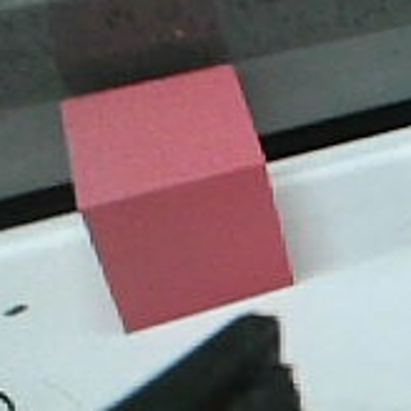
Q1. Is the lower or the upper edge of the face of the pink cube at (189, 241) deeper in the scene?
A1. the lower edge

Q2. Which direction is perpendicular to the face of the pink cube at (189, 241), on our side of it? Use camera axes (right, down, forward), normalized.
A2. (0.14, 0.64, -0.75)

